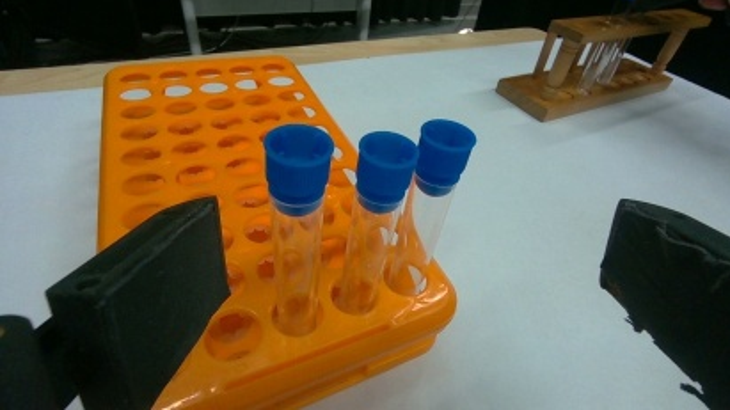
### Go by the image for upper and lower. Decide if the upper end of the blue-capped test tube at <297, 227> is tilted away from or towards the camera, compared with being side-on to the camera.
towards the camera

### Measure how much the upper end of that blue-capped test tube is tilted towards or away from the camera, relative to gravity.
0 deg

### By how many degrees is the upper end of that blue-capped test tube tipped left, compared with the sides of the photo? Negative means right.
0

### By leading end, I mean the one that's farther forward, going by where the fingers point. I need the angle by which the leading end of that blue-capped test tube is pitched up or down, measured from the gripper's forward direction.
66 deg down

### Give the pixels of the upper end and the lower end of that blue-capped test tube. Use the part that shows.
<298, 124> and <297, 334>

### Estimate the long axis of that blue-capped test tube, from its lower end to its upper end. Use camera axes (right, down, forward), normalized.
[0.12, -0.73, -0.67]

